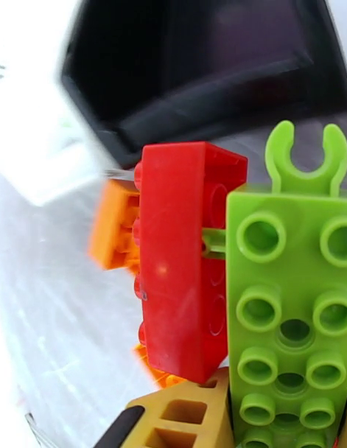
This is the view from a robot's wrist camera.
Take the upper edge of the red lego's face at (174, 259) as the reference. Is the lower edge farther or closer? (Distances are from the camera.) farther
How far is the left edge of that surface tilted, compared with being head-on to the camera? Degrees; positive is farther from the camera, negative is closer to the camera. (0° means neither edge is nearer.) 29
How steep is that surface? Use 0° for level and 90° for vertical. 11 deg
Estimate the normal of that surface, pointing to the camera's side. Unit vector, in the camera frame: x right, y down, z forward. x=-0.48, y=0.07, z=-0.87
